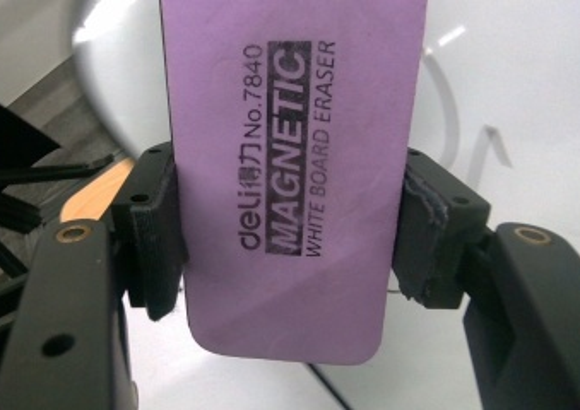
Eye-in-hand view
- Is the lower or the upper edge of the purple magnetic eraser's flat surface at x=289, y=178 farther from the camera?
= lower
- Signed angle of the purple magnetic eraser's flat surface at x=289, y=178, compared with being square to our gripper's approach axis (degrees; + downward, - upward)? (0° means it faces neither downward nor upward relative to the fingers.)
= 1
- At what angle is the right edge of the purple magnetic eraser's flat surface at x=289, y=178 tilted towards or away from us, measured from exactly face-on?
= 1 degree towards
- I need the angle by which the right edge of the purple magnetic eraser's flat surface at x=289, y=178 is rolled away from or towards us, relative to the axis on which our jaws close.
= 6 degrees towards
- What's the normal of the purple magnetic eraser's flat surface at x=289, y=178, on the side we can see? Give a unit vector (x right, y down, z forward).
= [-0.02, 0.31, -0.95]
